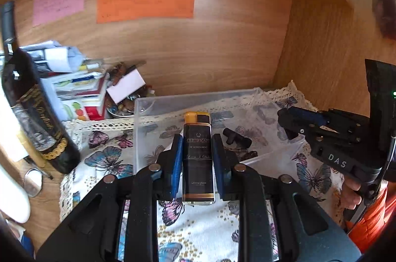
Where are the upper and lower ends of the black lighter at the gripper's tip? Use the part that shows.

(198,111) and (198,205)

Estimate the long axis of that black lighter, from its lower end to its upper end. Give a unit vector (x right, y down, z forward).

x=0.00, y=-0.88, z=0.47

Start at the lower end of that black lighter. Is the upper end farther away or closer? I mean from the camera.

farther away

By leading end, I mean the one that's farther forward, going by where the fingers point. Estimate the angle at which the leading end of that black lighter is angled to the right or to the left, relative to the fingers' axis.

0°

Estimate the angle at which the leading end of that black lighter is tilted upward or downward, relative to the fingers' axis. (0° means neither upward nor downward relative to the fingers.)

up by 35°

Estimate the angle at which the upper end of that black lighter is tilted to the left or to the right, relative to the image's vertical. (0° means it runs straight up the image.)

0°

